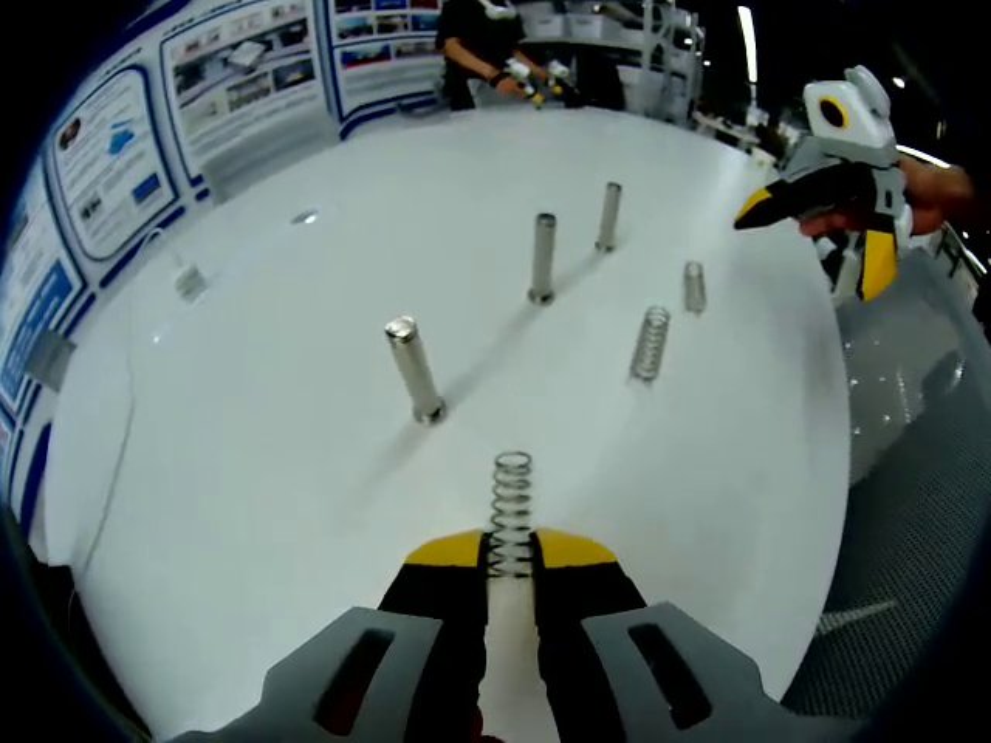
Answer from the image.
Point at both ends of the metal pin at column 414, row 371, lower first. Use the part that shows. column 434, row 423 and column 396, row 318
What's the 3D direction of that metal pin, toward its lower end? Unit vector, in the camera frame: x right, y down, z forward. (0.04, 0.62, 0.78)
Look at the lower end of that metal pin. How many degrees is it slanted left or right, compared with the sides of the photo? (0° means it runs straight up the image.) 20° right
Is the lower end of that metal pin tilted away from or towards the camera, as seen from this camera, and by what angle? 50° away
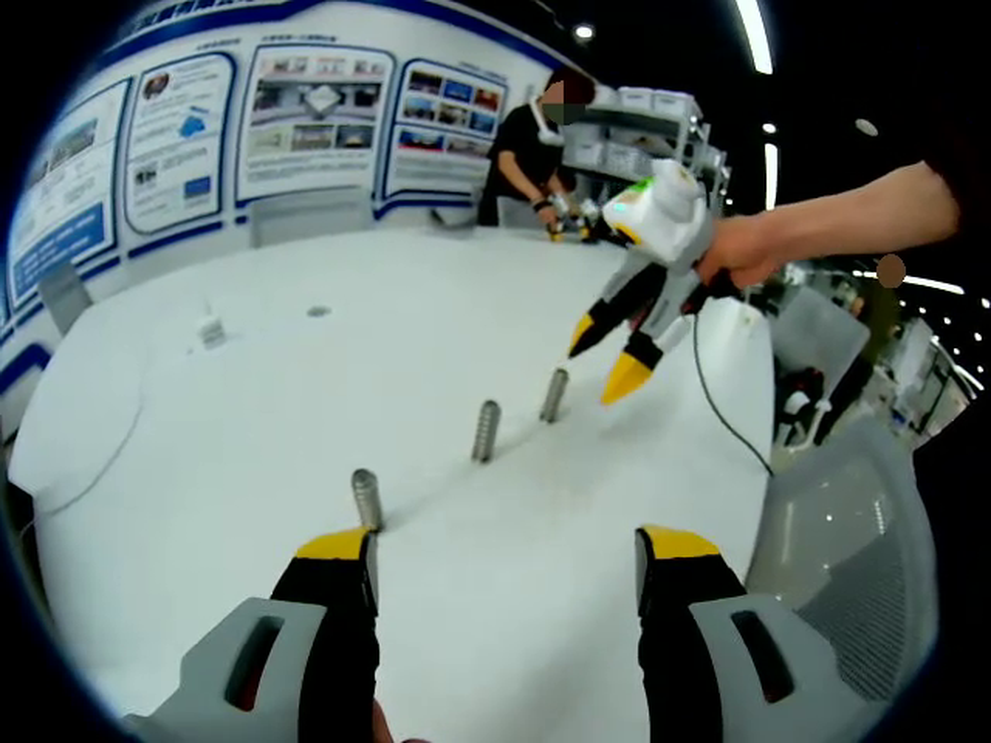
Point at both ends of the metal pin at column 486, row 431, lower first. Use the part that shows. column 480, row 462 and column 492, row 400
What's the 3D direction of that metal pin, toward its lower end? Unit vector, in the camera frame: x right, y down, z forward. (-0.16, 0.84, 0.52)
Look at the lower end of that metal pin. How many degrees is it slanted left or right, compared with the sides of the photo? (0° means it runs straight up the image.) 11° left
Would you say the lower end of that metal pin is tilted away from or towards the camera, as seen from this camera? away
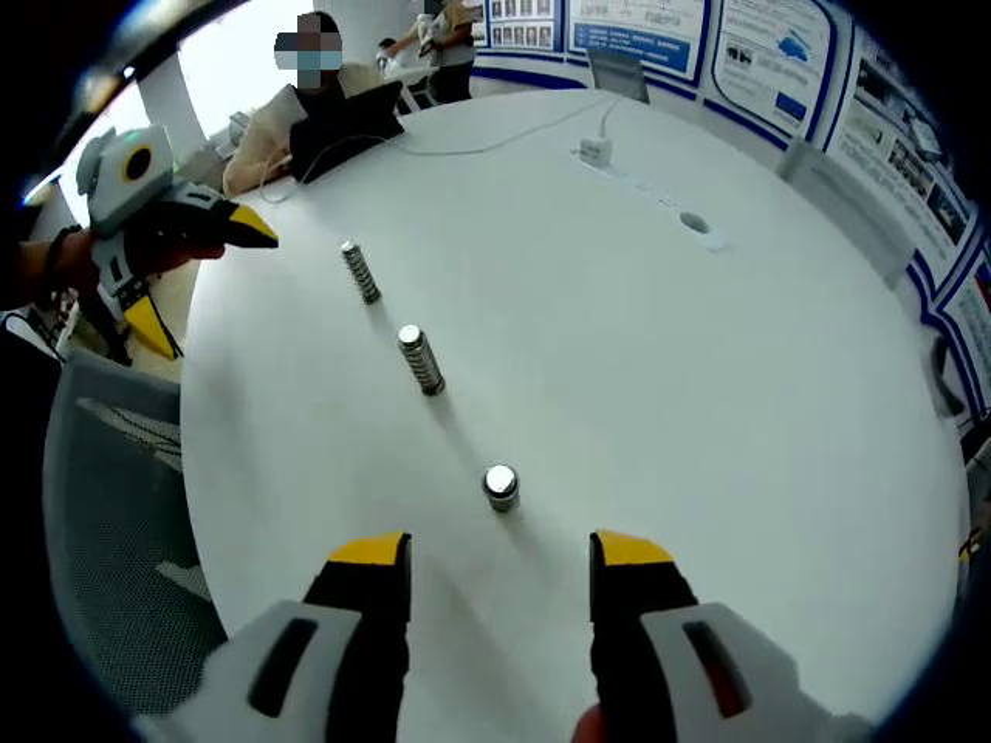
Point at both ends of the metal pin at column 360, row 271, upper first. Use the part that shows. column 346, row 242 and column 374, row 301
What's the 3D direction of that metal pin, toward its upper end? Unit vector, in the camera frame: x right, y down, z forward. (-0.06, -0.50, -0.86)
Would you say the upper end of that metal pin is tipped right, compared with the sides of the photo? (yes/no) no
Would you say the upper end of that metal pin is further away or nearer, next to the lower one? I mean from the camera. nearer
